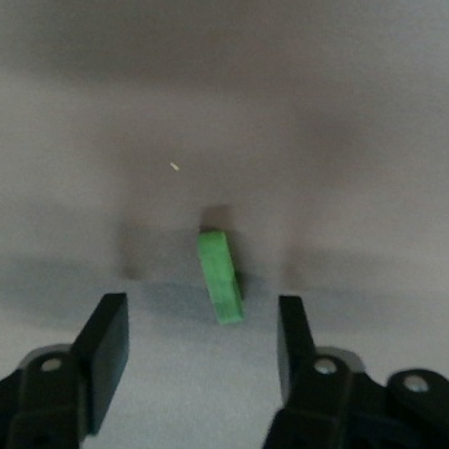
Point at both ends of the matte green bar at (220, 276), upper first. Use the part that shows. (208, 230) and (232, 324)
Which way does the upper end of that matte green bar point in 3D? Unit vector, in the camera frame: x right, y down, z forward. [-0.21, -0.86, -0.45]
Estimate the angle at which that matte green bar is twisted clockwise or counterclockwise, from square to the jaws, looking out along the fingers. CCW by 11 degrees.
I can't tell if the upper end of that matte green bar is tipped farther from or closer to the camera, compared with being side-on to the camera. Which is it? Closer.
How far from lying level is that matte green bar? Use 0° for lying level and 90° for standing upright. 3 degrees.
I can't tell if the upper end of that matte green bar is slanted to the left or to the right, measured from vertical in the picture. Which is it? Left.
